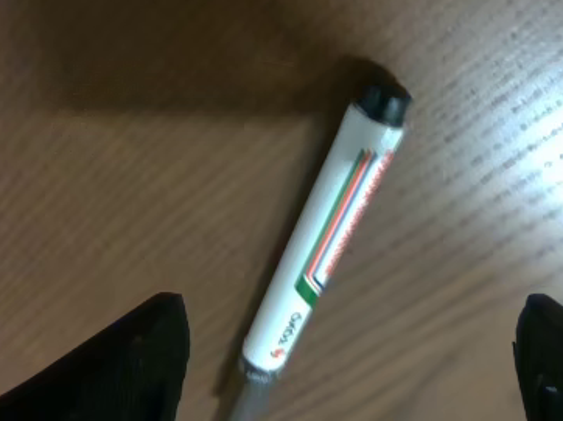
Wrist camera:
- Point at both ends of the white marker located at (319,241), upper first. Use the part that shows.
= (394,84) and (232,419)
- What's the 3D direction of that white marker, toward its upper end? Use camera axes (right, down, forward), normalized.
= (0.34, -0.79, -0.51)
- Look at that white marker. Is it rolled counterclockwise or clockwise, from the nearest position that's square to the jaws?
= clockwise
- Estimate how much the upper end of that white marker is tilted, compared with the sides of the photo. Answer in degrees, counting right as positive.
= 26
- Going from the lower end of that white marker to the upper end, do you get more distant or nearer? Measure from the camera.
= nearer
